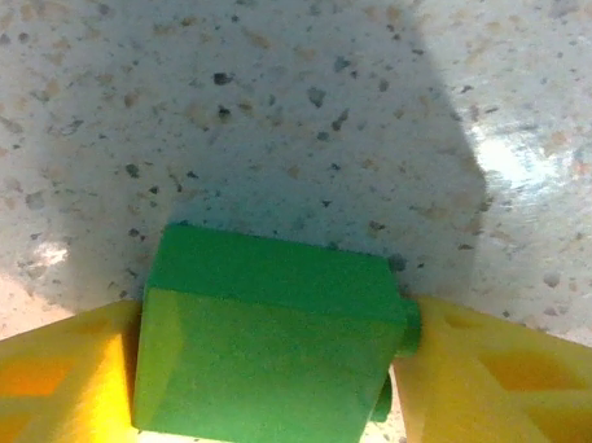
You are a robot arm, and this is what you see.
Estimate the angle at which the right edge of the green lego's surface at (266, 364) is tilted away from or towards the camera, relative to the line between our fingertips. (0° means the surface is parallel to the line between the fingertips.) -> 1 deg away
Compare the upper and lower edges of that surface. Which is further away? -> Lower
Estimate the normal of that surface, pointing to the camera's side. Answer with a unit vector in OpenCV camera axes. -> [0.07, 0.54, -0.84]
